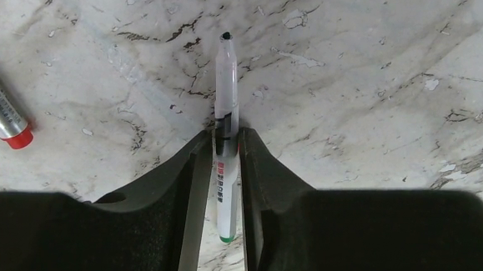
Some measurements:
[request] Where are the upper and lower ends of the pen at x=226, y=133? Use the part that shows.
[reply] x=227, y=32 and x=225, y=242
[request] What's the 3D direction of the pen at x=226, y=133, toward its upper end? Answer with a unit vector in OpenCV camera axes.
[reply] [0.03, -0.78, -0.63]
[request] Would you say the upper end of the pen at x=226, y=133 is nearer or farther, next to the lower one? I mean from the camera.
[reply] nearer
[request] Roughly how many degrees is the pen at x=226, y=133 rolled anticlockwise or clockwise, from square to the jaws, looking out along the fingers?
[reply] 2° clockwise
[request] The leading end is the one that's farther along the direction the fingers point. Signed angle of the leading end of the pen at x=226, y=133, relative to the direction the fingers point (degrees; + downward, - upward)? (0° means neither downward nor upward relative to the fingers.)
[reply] -72
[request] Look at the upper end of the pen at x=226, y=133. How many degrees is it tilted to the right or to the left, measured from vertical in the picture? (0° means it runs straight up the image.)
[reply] 0°
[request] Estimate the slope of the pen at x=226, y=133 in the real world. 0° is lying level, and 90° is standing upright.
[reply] 5°
